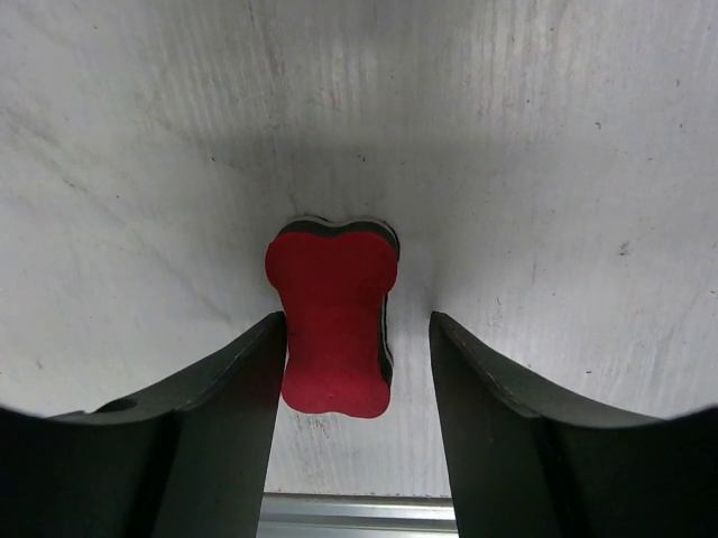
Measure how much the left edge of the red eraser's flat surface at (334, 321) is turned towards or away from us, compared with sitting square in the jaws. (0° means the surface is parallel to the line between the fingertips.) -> Away from us by 6 degrees
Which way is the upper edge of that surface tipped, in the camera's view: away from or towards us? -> Towards us
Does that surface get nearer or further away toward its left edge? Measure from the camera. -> Further away
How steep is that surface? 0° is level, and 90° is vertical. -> 1 degree
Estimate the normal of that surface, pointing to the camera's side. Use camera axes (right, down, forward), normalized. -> (-0.11, 0.43, -0.90)
